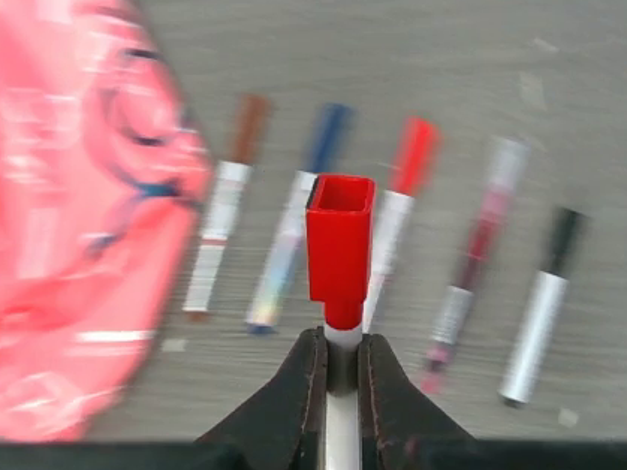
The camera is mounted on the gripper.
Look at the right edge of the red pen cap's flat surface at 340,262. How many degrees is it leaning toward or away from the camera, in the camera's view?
toward by 3°
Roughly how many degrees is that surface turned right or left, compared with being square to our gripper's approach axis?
left by 1°
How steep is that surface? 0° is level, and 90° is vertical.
48°
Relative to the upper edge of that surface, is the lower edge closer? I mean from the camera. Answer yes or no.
no
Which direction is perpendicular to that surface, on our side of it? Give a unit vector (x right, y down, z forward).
[-0.07, 0.64, -0.77]
